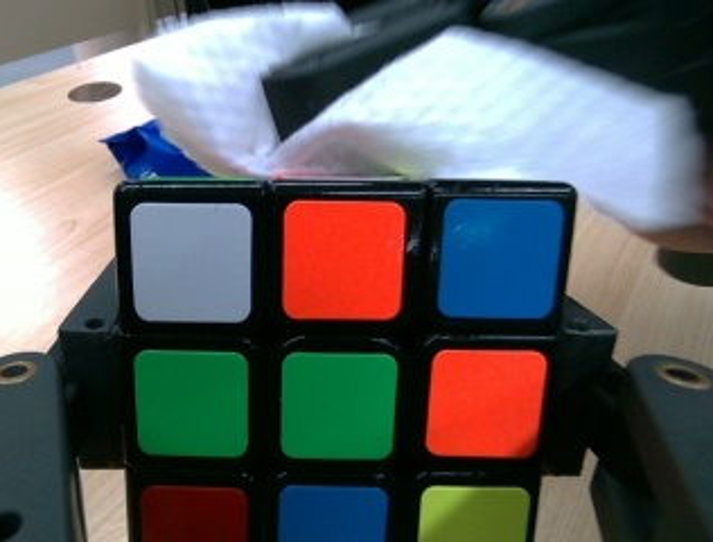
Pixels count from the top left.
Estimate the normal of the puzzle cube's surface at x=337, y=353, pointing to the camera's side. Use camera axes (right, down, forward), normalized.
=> x=0.14, y=0.14, z=-0.98
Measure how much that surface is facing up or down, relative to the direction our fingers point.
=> up by 9 deg
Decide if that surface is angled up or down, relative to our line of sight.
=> down
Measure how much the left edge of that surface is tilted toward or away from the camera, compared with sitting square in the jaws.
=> away from the camera by 3 deg
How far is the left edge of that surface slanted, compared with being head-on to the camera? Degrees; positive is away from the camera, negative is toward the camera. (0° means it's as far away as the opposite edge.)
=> -6
